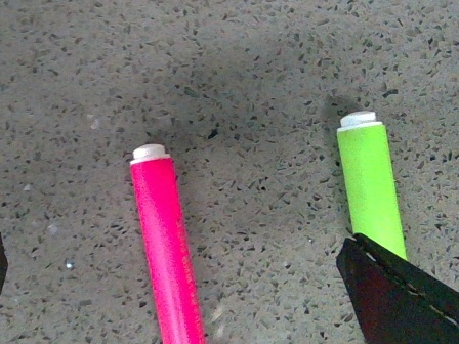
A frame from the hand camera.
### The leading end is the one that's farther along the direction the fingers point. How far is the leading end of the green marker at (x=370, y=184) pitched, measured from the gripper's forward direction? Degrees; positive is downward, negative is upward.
-54

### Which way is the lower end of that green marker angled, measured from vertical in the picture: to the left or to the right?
right

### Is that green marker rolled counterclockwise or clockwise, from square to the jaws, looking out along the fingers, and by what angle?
CCW by 11°

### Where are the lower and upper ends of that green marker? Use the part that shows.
(x=385, y=259) and (x=355, y=112)

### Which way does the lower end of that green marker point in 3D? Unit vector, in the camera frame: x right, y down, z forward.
x=0.16, y=0.99, z=-0.03

